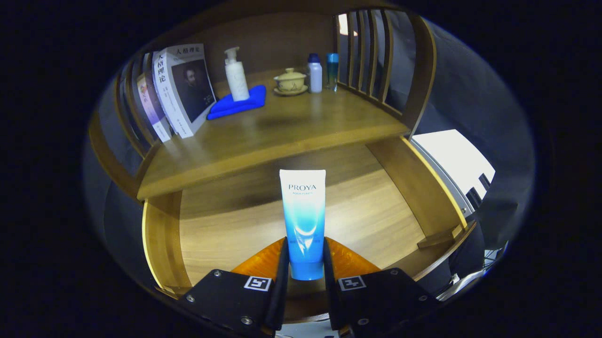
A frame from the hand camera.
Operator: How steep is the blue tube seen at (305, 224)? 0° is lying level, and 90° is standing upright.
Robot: 34 degrees
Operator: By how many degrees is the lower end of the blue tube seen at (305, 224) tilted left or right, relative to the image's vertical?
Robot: Right by 4 degrees
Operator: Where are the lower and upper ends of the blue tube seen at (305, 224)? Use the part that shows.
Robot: (309, 280) and (302, 168)
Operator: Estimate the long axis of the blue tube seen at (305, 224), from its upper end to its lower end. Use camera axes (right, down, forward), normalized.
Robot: x=0.05, y=1.00, z=-0.07
